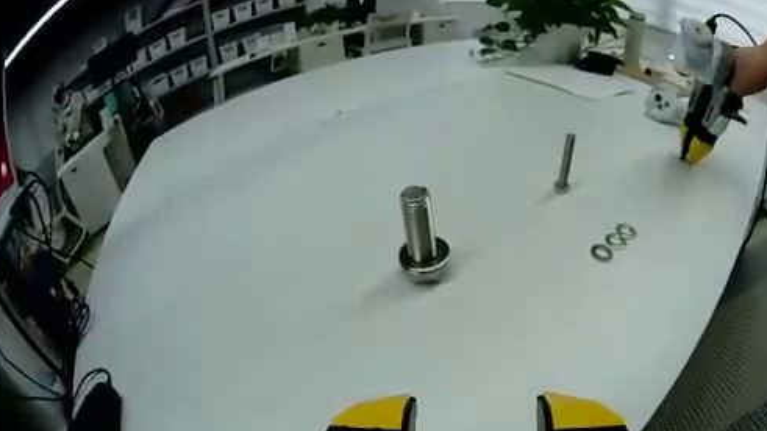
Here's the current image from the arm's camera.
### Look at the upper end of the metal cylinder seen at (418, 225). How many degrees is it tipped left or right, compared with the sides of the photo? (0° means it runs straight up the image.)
Left by 8 degrees.

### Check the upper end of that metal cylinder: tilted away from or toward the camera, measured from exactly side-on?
Toward.

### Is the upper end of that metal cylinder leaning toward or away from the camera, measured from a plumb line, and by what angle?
Away by 3 degrees.

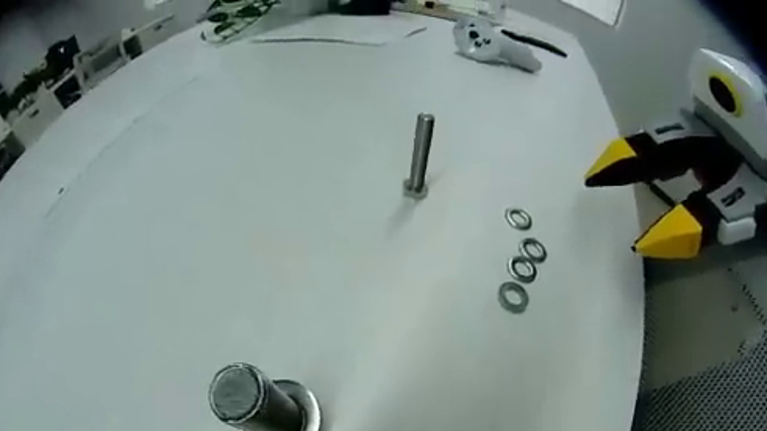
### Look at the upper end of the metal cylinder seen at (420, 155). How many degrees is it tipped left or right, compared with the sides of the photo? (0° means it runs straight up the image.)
Right by 10 degrees.

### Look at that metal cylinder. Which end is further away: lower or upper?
Lower.

